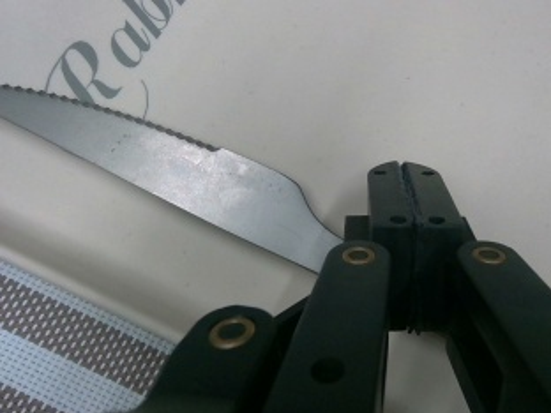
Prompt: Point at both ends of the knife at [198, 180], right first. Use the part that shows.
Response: [337, 246] and [1, 86]

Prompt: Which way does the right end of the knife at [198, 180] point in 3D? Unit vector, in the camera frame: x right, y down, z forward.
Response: (0.87, 0.43, -0.24)

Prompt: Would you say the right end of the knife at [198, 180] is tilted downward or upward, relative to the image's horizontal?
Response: downward

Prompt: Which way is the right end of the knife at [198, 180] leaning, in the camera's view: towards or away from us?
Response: towards us

